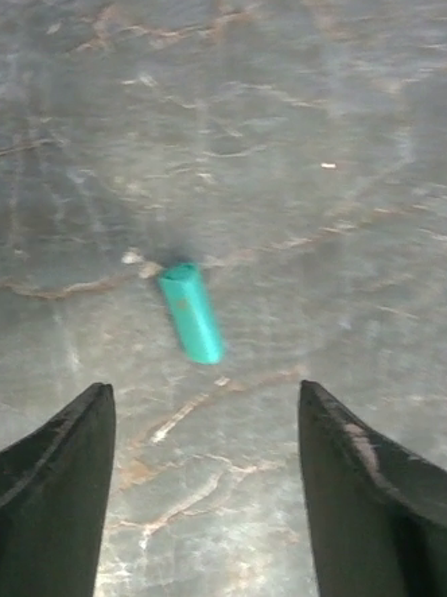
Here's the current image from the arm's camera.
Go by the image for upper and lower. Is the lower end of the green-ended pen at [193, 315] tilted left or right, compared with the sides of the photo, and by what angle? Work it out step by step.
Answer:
Ends: lower [210, 365]; upper [176, 265]
Result: 19° right.
